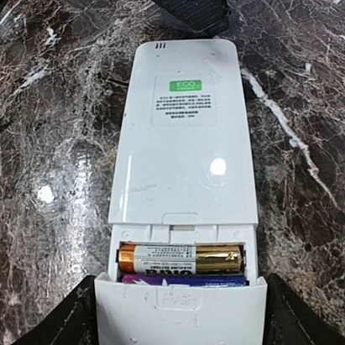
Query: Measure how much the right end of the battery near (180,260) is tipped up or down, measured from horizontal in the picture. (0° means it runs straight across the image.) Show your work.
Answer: Ends: right (242,259); left (117,258)
Result: 1 deg down
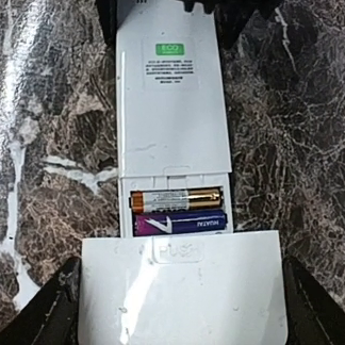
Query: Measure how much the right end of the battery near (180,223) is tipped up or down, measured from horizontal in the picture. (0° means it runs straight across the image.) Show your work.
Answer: Ends: right (226,219); left (134,226)
Result: 4 deg up
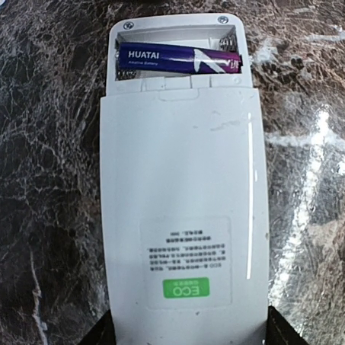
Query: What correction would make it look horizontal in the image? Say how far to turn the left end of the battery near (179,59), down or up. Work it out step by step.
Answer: Ends: left (117,55); right (241,66)
Result: turn it 5 deg down
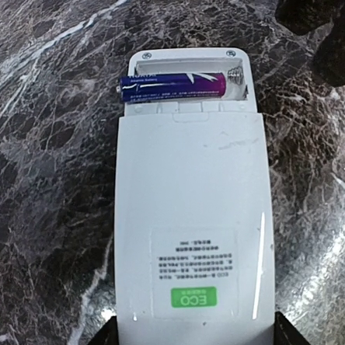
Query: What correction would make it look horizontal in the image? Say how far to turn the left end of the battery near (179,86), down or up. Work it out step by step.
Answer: Ends: left (117,91); right (242,85)
Result: turn it 3 deg up
